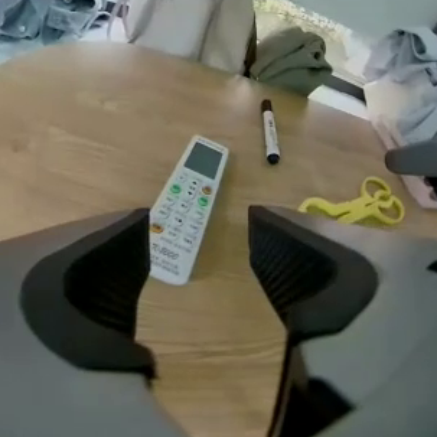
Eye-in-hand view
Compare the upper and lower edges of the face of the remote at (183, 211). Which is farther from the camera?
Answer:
Upper
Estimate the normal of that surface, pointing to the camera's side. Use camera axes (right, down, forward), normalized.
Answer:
(0.39, -0.43, -0.82)
